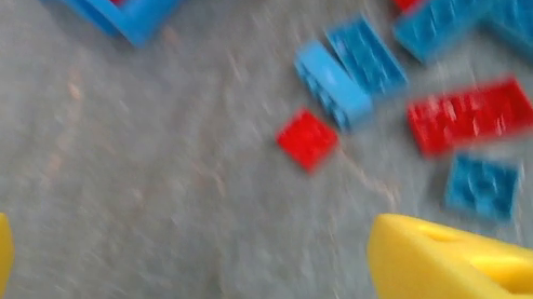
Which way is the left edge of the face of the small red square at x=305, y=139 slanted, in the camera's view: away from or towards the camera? away
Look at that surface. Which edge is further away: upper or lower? upper
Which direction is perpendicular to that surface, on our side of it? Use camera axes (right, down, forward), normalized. x=-0.24, y=-0.32, z=-0.92
